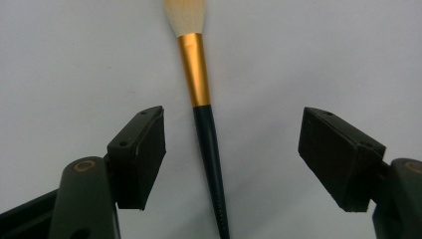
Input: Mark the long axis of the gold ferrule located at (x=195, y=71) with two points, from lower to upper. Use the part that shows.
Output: (x=202, y=105) and (x=188, y=33)
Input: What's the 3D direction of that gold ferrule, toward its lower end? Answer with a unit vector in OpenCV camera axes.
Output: [0.18, 0.98, 0.08]
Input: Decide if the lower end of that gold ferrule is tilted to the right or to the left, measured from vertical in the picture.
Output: Right
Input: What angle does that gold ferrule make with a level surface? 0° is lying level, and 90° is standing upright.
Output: 2 degrees
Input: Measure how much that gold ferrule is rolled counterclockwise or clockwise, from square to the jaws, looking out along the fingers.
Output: 11 degrees CCW
